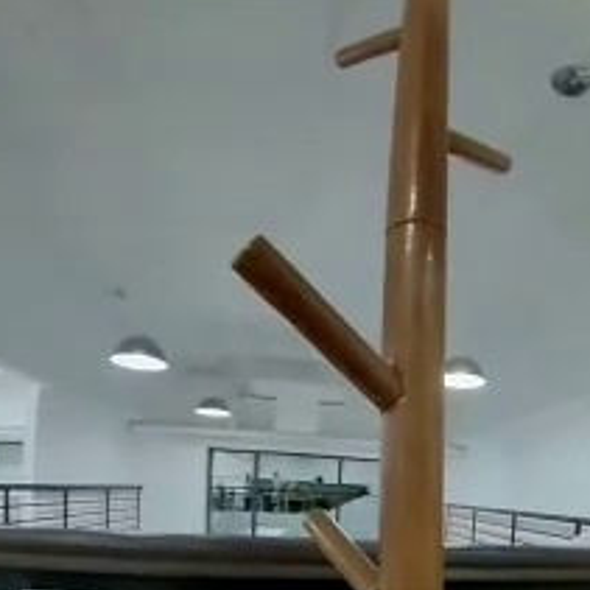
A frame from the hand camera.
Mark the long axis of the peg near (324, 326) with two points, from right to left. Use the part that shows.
(398, 401) and (243, 247)
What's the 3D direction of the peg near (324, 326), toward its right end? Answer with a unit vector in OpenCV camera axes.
[0.70, 0.69, 0.18]
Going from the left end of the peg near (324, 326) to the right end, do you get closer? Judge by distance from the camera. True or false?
false
